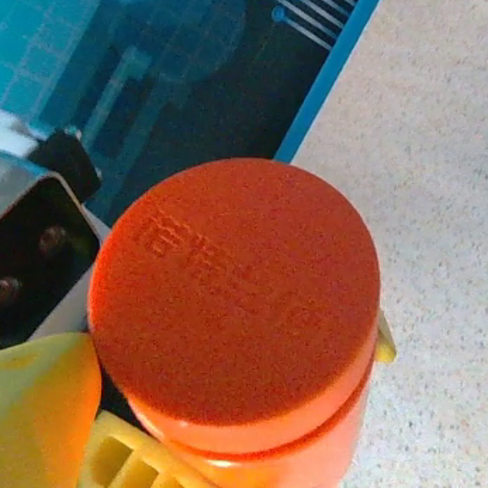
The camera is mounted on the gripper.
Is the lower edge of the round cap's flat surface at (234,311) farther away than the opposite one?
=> No.
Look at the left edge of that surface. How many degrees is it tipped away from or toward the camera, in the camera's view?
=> Away by 8°.
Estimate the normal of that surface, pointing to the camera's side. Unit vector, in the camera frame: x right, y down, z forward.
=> x=-0.11, y=-0.48, z=-0.87
